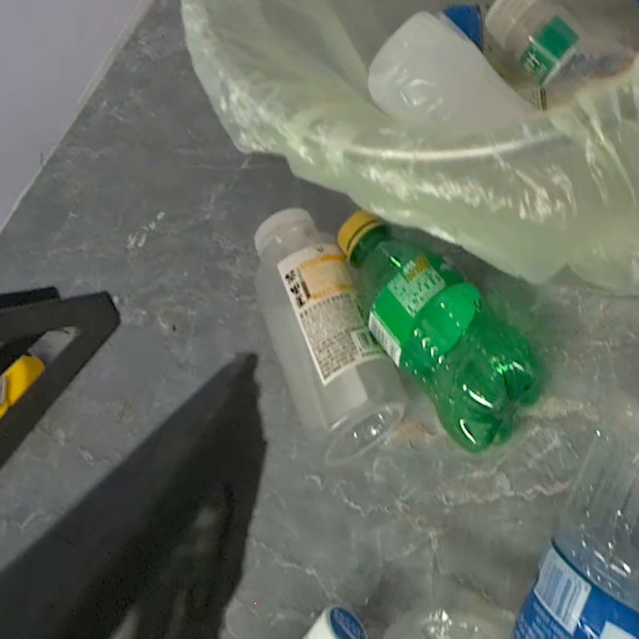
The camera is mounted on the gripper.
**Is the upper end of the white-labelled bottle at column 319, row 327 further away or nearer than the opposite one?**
further away

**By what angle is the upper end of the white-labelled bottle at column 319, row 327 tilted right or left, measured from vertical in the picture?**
left by 21 deg

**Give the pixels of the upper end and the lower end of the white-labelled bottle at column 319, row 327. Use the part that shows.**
column 275, row 213 and column 367, row 448

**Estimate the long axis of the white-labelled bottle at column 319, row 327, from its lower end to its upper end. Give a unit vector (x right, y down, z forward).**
x=-0.39, y=-0.81, z=0.44

